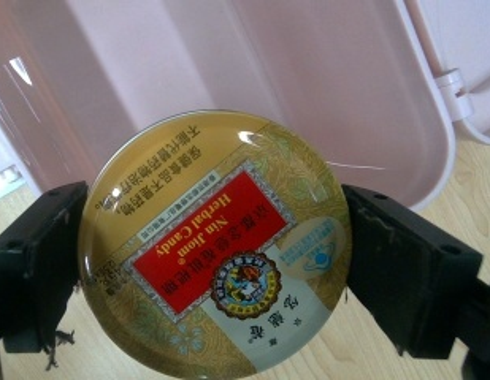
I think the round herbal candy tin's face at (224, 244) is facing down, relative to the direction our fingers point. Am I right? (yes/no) No.
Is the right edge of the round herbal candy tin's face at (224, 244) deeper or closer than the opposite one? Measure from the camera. Deeper.
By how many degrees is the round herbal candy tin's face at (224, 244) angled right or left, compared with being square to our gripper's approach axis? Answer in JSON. {"direction": "right", "degrees": 2}
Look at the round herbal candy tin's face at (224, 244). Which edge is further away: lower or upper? Lower.
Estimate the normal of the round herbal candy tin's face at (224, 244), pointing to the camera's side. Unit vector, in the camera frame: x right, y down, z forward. [0.23, 0.09, -0.97]
